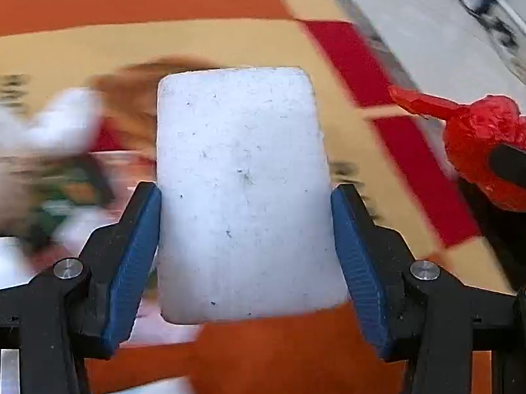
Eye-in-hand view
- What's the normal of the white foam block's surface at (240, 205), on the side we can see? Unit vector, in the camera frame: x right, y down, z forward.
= [0.03, -0.24, -0.97]
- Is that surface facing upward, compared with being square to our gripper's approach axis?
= yes
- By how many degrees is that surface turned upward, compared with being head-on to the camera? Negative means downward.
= 13
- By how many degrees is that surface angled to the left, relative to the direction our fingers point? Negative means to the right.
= 2
